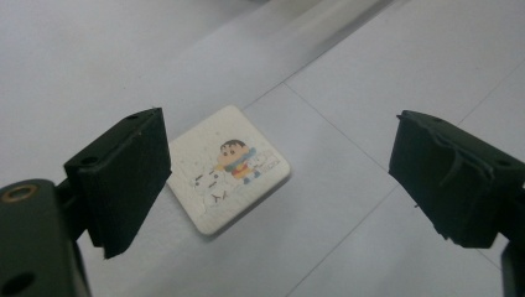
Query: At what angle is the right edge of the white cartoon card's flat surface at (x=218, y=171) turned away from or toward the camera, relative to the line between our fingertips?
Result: 3 degrees toward.
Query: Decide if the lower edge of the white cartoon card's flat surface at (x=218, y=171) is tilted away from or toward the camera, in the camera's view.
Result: Toward.
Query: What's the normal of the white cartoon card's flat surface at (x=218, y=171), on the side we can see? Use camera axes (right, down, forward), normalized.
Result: (-0.05, -0.44, -0.90)
